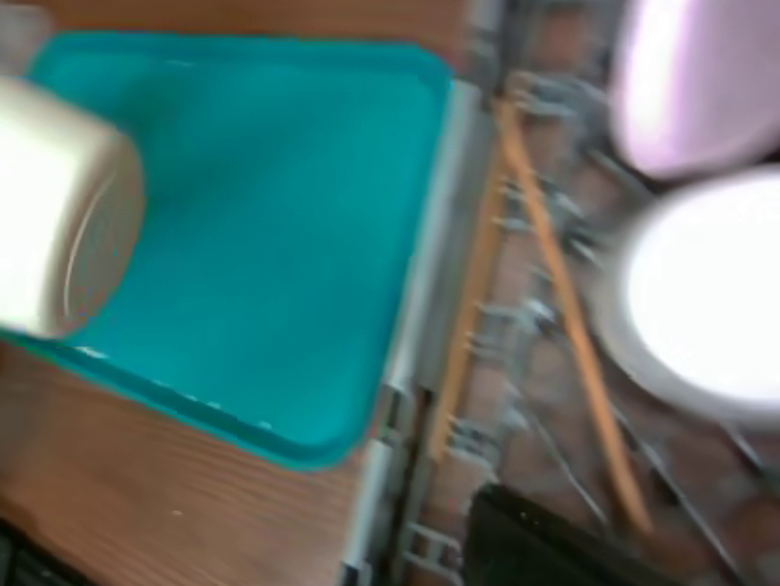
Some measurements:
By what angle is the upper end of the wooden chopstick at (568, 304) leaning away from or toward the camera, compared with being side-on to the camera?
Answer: Away by 8°.
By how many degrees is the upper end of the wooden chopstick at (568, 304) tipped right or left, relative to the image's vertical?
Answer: Left by 18°.
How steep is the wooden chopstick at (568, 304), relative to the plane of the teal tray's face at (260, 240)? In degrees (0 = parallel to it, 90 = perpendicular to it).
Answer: 2°.
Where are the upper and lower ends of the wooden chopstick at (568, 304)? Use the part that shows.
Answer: (501, 101) and (642, 532)
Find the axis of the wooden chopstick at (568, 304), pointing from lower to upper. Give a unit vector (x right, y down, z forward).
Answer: [-0.23, -0.95, 0.19]
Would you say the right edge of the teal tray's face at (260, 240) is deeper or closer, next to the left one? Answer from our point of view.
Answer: Closer.
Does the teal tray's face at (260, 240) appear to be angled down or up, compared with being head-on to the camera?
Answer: Up.
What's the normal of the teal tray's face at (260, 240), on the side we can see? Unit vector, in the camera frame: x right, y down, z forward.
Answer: [-0.24, -0.10, -0.97]
